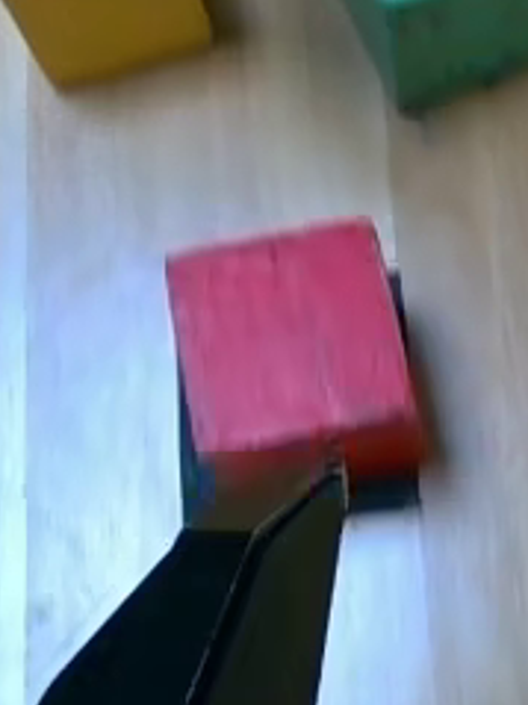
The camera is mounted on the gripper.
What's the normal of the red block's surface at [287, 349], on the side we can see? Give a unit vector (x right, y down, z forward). (-0.16, -0.37, -0.91)
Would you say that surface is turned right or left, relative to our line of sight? left
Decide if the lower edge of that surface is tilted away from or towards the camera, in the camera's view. towards
